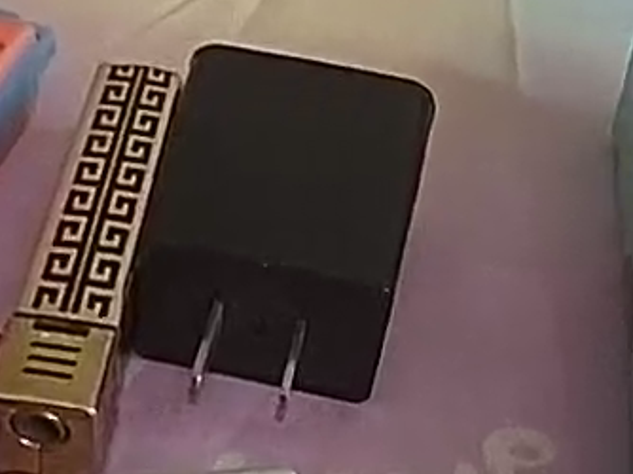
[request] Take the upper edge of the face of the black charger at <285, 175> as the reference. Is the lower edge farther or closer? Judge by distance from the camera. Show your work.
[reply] Normal (right, down, forward): x=0.13, y=-0.69, z=-0.71
Result: Closer
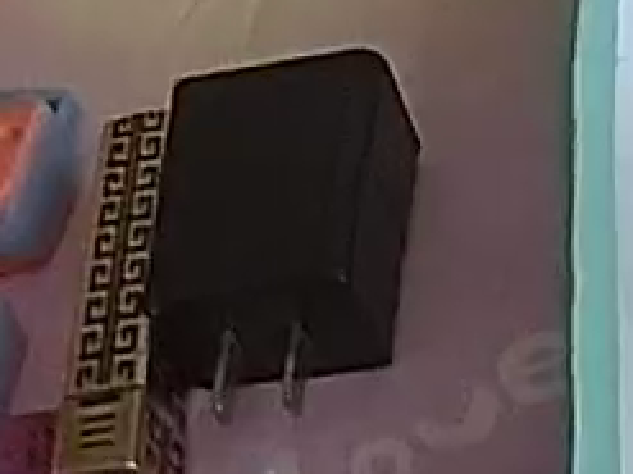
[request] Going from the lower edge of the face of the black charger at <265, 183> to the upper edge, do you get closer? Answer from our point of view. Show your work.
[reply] Normal (right, down, forward): x=-0.32, y=-0.57, z=-0.76
Result: No
